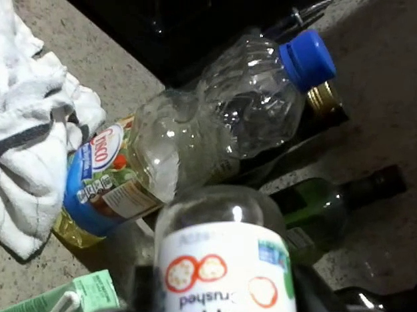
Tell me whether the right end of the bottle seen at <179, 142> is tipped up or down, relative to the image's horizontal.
Up.
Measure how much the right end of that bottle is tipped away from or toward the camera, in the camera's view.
15 deg toward the camera.
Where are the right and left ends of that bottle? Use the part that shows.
<326, 49> and <49, 225>
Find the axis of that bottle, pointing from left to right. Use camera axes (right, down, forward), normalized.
x=0.84, y=-0.50, z=-0.21
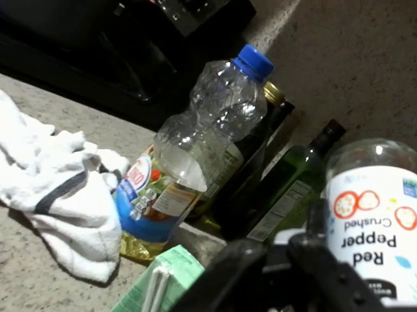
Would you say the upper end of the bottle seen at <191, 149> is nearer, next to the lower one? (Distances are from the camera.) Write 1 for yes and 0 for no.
1
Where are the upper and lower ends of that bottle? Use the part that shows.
<260, 53> and <117, 251>
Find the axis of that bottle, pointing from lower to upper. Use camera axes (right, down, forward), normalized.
x=0.57, y=-0.80, z=-0.17
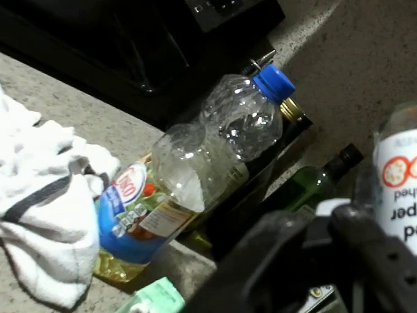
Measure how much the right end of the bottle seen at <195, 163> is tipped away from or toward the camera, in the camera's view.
11 deg toward the camera.
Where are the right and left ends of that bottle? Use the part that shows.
<286, 76> and <87, 268>
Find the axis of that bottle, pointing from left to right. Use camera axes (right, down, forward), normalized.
x=0.69, y=-0.71, z=-0.15
